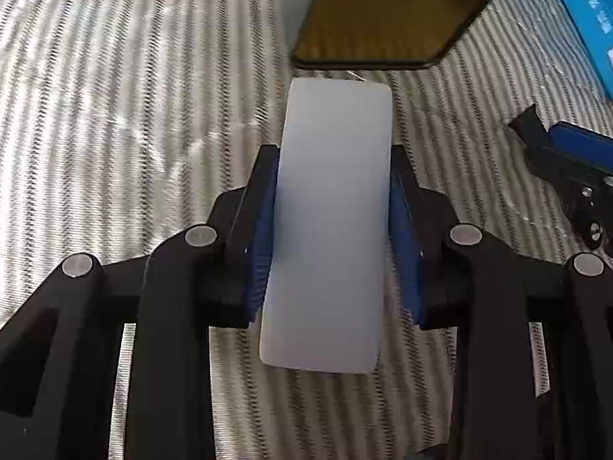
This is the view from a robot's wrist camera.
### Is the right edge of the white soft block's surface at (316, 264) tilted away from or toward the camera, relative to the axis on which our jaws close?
away

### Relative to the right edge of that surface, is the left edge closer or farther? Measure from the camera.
closer

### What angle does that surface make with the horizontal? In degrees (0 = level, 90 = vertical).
12 degrees

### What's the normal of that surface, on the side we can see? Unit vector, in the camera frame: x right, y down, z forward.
x=0.17, y=0.02, z=-0.99

